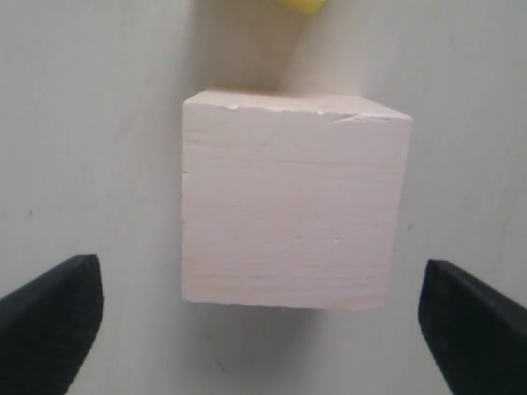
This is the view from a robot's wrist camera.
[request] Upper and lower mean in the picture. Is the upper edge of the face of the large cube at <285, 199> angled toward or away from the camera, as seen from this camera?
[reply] Toward the camera
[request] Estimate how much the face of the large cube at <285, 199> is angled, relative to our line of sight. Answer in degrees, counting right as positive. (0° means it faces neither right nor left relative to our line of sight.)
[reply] 3
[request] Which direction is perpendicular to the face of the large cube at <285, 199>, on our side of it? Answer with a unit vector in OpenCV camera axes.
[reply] [-0.01, 0.31, -0.95]
